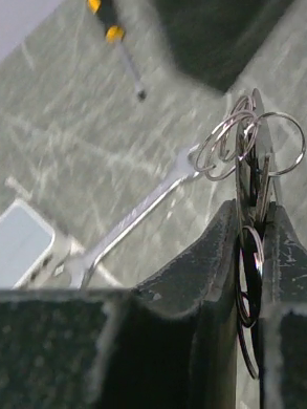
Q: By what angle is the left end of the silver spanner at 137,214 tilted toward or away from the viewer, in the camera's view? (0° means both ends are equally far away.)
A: Away by 7°
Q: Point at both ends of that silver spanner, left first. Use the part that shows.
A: 65,283 and 201,152
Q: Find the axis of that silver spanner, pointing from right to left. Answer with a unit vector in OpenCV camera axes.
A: [-0.71, 0.70, 0.08]
